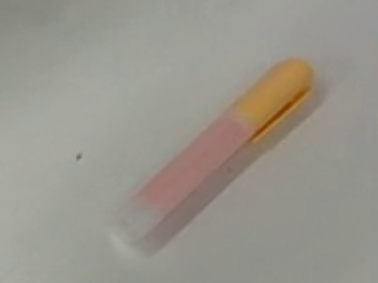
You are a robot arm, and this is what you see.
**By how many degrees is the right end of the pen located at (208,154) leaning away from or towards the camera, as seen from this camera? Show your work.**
Ends: right (310,65); left (113,236)
Axis, left to right (right, down, forward): x=0.71, y=-0.67, z=0.22
Result: 13 degrees away from the camera

